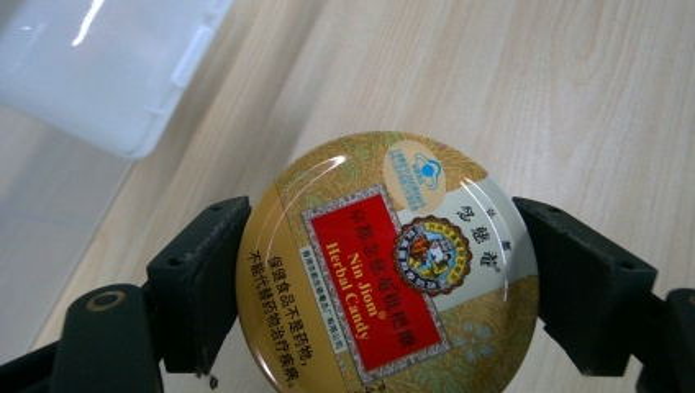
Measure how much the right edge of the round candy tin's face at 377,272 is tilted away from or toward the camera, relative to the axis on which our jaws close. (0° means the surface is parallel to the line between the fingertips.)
Toward by 1°.

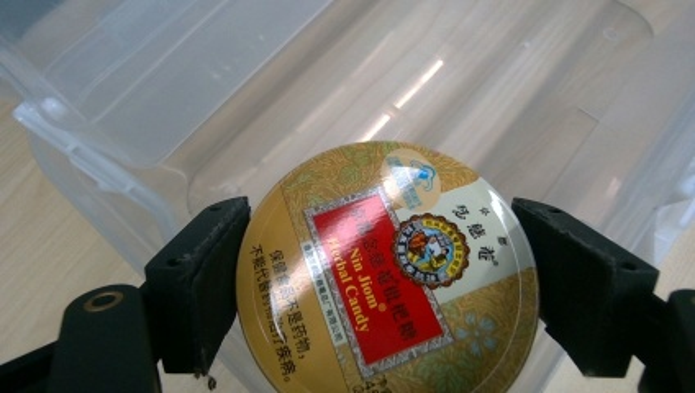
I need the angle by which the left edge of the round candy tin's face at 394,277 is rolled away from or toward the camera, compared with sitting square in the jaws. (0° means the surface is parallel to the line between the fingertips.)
Away by 1°.

